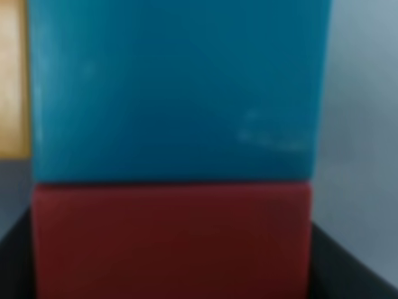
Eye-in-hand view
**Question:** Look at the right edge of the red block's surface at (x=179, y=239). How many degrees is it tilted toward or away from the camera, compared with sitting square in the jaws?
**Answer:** 2° away

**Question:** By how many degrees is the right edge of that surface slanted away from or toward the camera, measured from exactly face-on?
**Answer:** 7° away

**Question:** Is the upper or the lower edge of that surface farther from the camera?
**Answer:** lower

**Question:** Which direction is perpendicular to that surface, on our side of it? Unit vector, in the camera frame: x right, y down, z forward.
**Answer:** [0.15, 0.30, -0.94]

